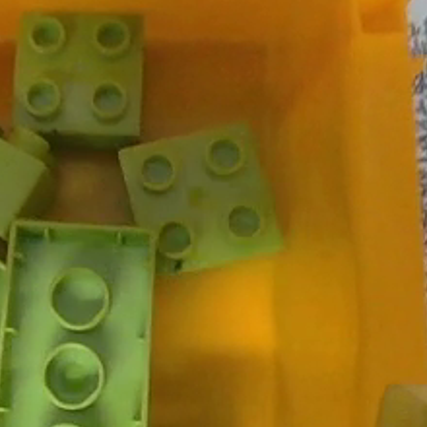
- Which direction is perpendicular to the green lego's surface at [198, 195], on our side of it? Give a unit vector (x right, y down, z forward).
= (0.04, -0.05, -1.00)
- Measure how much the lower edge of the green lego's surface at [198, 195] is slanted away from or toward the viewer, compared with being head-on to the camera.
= Toward the viewer by 4°.
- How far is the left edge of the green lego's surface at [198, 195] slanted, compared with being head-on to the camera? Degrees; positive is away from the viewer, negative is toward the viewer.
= -1
